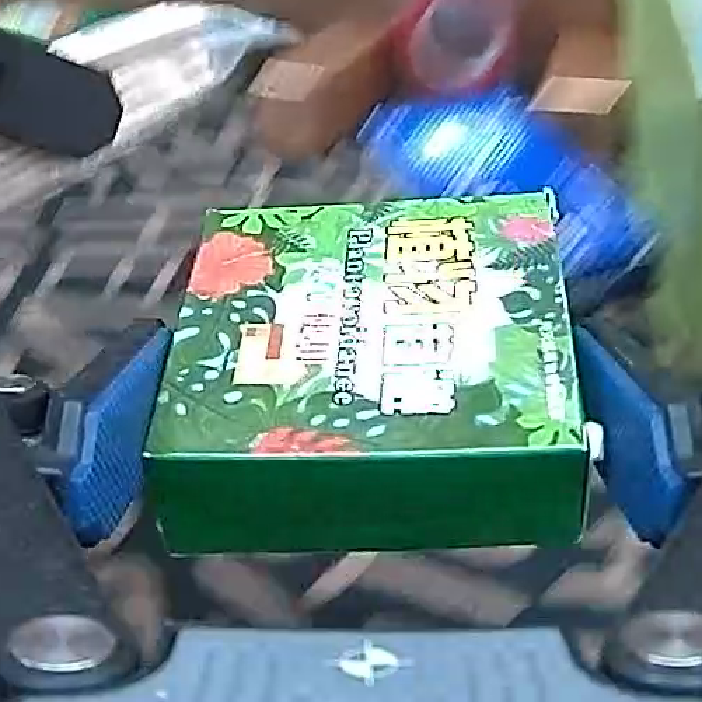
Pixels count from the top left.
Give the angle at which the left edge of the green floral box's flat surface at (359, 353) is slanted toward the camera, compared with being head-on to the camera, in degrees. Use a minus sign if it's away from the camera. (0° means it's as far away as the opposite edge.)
-5
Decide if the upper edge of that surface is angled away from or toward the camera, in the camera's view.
Away from the camera.
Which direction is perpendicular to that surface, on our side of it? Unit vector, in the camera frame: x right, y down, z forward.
(-0.07, -0.73, -0.68)
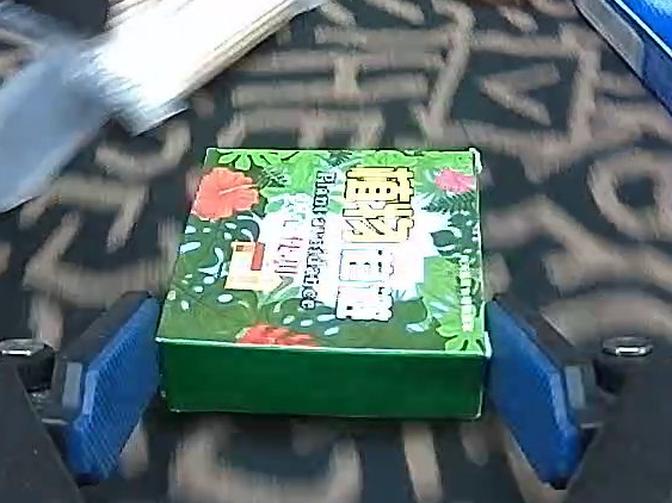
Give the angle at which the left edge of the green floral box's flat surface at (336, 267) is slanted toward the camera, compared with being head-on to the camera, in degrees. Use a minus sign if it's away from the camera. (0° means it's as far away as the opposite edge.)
-4
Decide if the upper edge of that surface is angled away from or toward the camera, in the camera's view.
Away from the camera.
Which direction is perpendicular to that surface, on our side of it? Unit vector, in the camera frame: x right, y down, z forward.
(-0.05, -0.63, -0.78)
